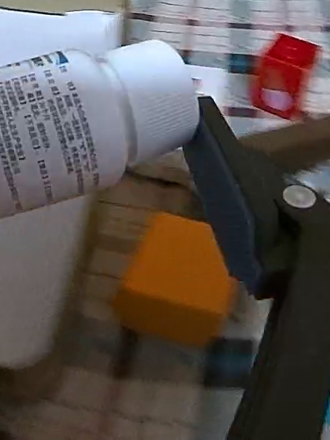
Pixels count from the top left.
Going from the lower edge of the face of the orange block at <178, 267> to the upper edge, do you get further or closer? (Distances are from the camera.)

further

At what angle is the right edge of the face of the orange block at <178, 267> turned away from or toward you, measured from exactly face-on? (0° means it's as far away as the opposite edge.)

6° away from me

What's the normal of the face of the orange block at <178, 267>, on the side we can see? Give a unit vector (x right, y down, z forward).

(0.07, -0.55, -0.83)

